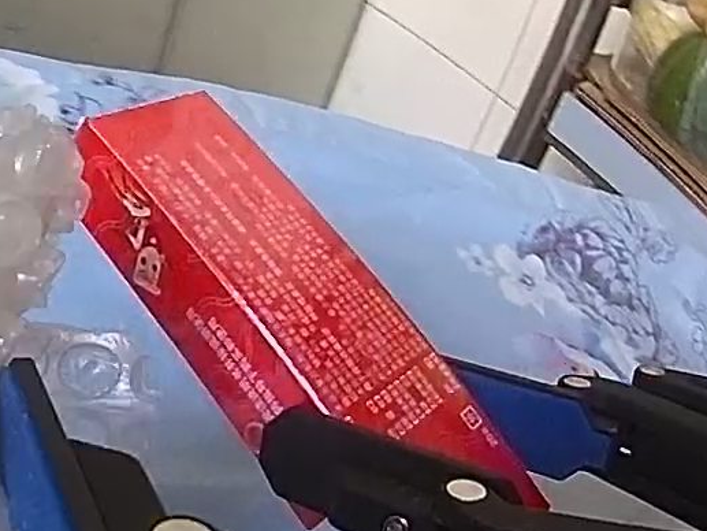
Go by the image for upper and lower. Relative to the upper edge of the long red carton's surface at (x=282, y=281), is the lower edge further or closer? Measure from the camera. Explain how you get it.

Normal (right, down, forward): (0.48, -0.63, -0.62)
Result: Closer

